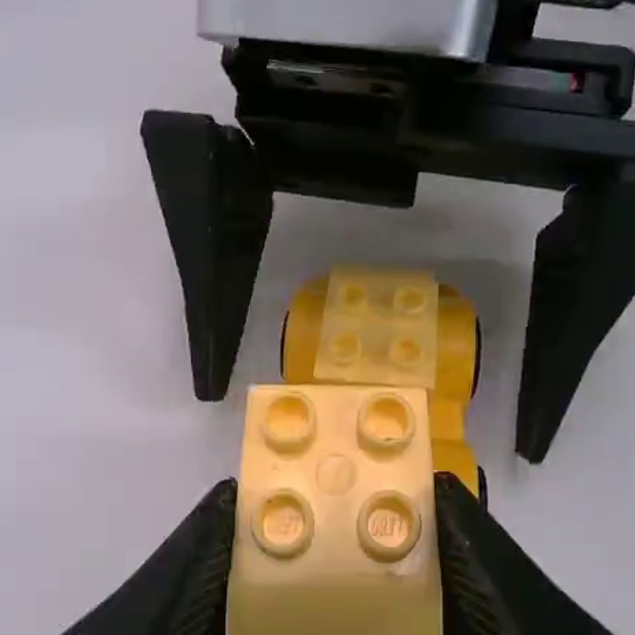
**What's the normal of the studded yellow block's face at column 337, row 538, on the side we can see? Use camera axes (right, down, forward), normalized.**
x=-0.05, y=-0.44, z=-0.90

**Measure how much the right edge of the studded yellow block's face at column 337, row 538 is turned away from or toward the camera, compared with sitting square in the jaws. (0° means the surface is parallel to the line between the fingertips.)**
1° toward the camera

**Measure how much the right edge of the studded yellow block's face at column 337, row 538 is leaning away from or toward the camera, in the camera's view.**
1° toward the camera

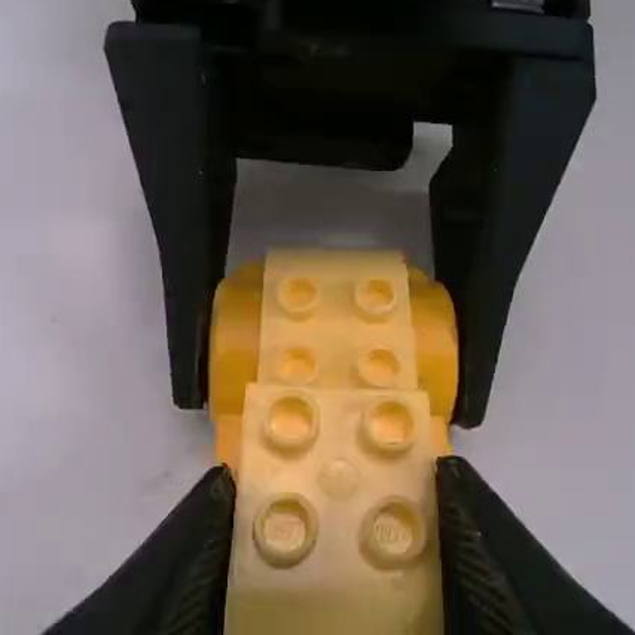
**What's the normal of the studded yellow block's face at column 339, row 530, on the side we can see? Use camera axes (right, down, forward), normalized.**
x=0.08, y=-0.51, z=-0.86

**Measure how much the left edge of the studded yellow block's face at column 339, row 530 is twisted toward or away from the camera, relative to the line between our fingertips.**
6° toward the camera

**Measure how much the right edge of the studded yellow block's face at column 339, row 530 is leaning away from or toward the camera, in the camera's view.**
6° away from the camera

